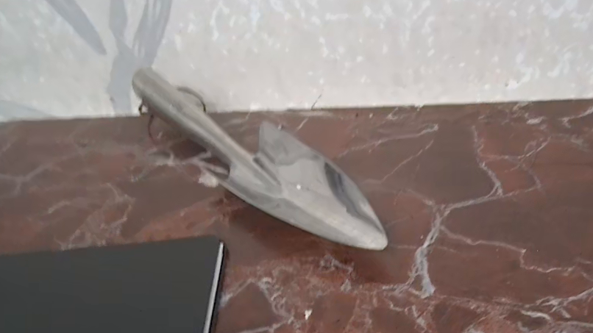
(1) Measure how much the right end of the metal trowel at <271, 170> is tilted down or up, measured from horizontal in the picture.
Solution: 32 degrees down.
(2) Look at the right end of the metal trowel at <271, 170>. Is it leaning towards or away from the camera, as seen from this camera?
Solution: Towards.
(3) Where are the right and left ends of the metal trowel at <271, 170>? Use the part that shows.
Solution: <387, 243> and <130, 83>
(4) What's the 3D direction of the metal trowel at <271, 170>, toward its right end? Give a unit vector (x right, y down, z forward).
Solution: [0.61, 0.33, -0.72]
